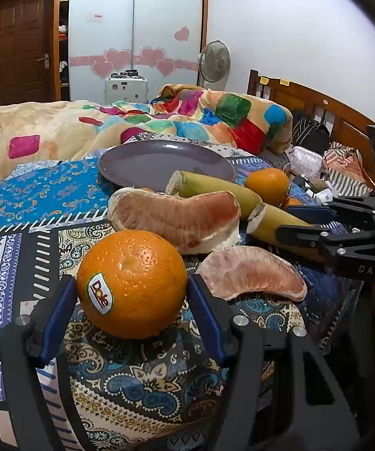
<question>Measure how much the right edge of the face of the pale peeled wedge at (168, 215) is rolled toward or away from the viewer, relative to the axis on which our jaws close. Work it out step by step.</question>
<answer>Normal (right, down, forward): x=0.11, y=0.11, z=-0.99
Line between the fingertips: x=0.96, y=0.01, z=0.27
Result: 9 degrees toward</answer>
